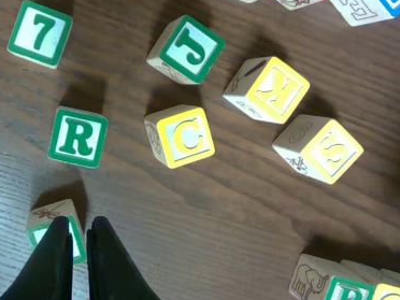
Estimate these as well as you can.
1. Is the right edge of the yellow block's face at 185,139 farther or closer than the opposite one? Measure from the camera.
Farther
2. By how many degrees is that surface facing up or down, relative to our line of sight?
Down by 9°
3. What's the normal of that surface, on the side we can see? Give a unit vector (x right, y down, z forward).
x=0.39, y=0.17, z=-0.91
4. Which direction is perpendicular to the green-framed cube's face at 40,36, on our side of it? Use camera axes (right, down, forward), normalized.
x=0.39, y=0.17, z=-0.91
